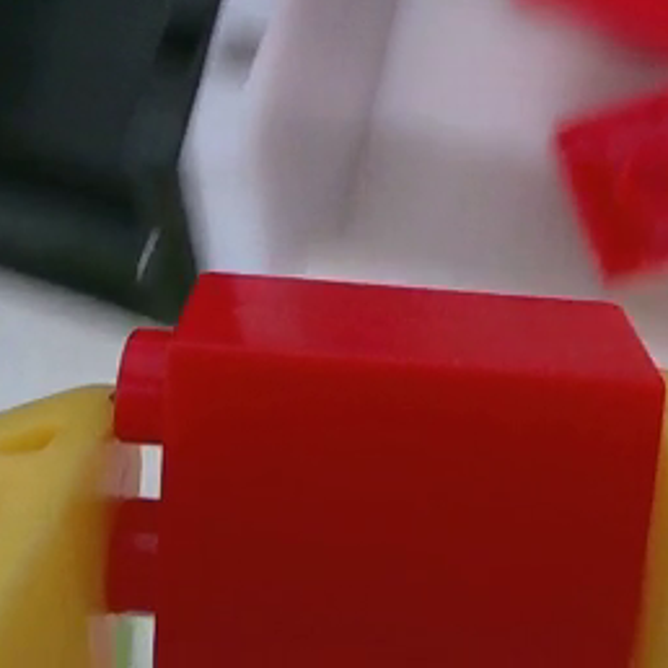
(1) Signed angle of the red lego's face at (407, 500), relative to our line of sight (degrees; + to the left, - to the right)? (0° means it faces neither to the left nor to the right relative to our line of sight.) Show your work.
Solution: Normal (right, down, forward): [-0.08, 0.34, -0.94]
Result: 1
